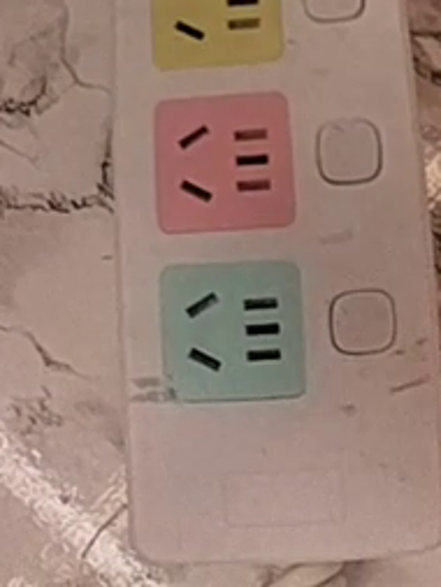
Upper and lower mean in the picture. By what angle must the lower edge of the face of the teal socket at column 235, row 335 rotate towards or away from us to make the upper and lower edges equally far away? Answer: Turn it towards us by 3 degrees.
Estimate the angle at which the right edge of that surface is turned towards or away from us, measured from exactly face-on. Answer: Towards by 6 degrees.
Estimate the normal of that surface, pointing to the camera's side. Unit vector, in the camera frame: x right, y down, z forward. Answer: [-0.12, 0.01, -0.99]
